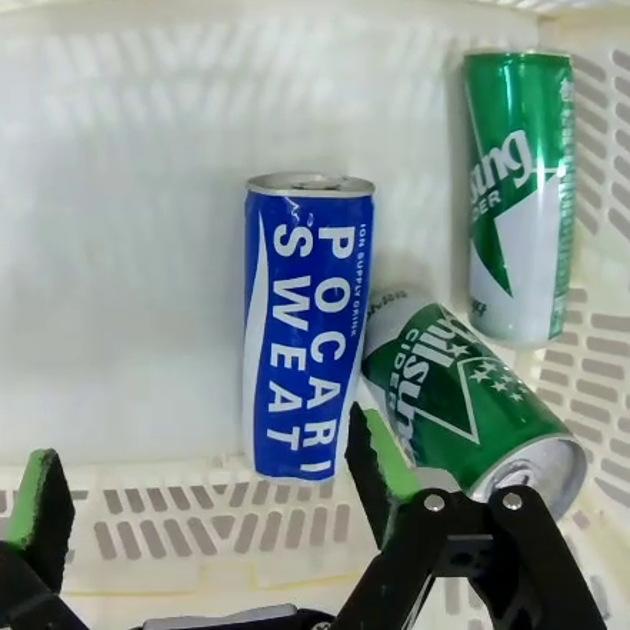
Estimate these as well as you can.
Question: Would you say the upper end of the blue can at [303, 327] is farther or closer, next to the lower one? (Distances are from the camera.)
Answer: closer

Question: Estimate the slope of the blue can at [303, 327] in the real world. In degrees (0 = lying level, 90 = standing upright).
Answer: 1 degree

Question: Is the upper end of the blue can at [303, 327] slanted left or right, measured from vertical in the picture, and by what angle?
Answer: right by 3 degrees

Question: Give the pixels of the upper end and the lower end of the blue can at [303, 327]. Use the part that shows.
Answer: [308, 172] and [291, 481]

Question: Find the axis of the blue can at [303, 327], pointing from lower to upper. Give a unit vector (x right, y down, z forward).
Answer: x=0.05, y=-0.93, z=-0.36

